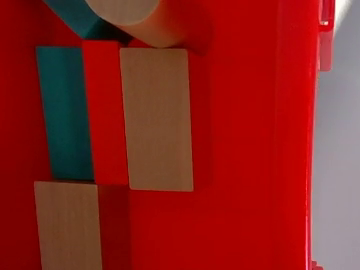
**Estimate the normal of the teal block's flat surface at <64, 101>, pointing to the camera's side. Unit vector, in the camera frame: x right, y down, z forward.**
x=-0.30, y=-0.14, z=-0.94

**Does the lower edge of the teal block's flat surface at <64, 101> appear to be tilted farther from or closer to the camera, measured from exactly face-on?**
Closer.

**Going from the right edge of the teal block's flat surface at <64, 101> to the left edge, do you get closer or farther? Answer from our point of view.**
Farther.

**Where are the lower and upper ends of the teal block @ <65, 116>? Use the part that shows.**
<72, 180> and <57, 45>

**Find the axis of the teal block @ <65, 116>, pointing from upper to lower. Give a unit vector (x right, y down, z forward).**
x=0.03, y=0.99, z=-0.14

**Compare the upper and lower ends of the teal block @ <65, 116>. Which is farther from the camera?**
Upper.

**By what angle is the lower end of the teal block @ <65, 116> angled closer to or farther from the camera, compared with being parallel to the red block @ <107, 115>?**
3° closer.

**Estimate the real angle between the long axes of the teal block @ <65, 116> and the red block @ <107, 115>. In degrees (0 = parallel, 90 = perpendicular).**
3°.

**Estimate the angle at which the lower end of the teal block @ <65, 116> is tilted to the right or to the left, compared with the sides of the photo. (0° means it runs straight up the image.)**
7° right.

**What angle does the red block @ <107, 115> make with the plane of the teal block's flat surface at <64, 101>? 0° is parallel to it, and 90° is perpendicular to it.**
4°.

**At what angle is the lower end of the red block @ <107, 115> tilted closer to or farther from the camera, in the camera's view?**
7° closer.

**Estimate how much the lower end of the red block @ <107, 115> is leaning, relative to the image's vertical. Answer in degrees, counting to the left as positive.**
-5

